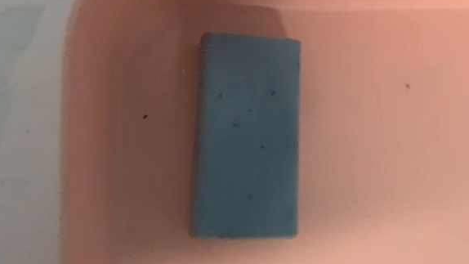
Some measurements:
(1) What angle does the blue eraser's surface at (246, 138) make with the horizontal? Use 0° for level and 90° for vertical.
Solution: 1°.
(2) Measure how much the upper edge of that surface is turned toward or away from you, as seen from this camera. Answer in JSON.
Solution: {"direction": "away", "degrees": 2}
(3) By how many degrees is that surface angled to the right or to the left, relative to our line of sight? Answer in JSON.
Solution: {"direction": "right", "degrees": 12}
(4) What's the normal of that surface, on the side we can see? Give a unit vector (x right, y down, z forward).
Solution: (0.18, -0.05, -0.98)
